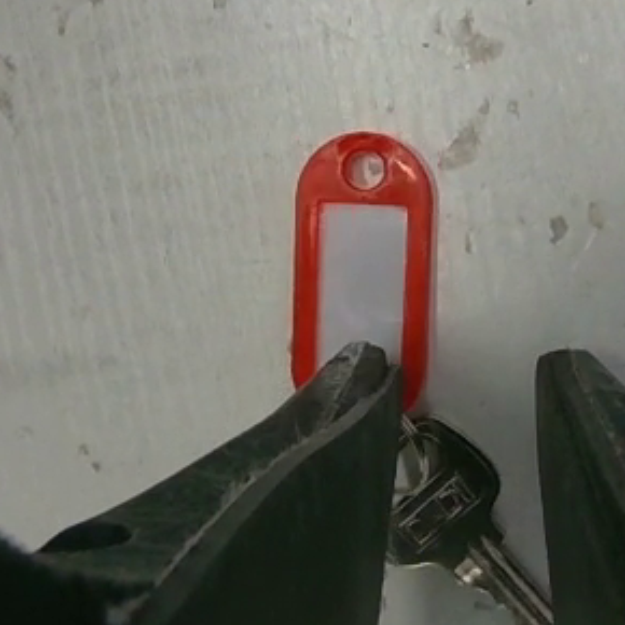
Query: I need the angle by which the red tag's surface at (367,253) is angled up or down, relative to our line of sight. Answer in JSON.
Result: {"direction": "down", "degrees": 5}
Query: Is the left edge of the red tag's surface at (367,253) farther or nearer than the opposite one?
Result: farther
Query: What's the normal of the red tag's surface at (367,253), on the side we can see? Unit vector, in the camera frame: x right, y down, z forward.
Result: x=-0.38, y=0.14, z=-0.92
